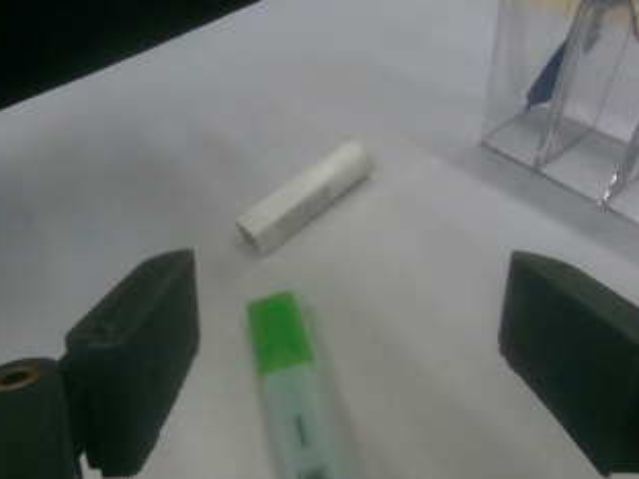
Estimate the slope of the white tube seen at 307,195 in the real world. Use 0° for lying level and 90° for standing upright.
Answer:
2 deg.
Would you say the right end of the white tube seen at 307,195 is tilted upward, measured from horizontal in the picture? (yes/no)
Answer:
Yes.
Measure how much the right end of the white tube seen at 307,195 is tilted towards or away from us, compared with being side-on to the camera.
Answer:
23 deg away.
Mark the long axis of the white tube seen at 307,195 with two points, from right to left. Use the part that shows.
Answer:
369,150 and 245,239
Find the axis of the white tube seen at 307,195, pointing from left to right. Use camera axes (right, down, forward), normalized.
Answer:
x=0.74, y=-0.58, z=0.35
